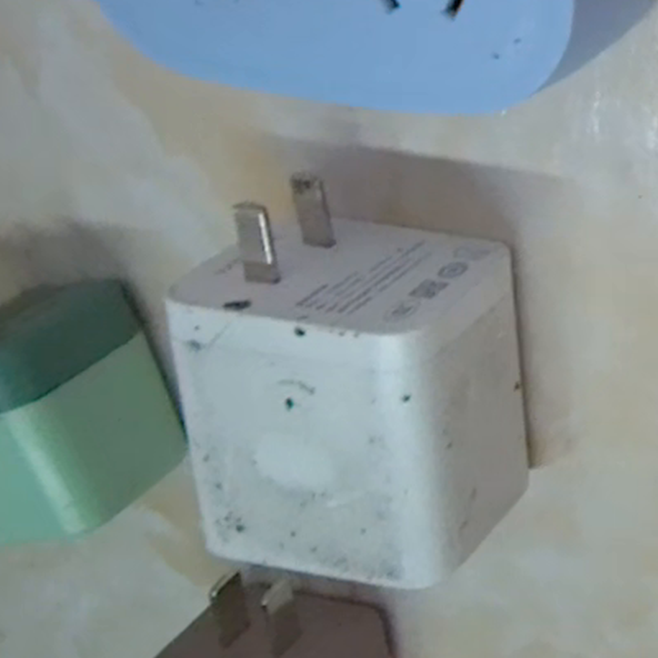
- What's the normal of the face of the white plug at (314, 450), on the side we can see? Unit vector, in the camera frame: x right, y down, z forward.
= x=-0.63, y=0.50, z=-0.60
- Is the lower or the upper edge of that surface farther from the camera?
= lower
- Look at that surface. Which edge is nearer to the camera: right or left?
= right
